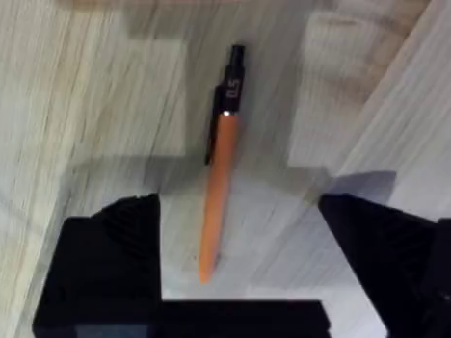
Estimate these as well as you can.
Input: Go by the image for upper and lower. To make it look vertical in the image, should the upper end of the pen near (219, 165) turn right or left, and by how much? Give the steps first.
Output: Ends: upper (234, 45); lower (205, 282)
Result: turn it left by 7°
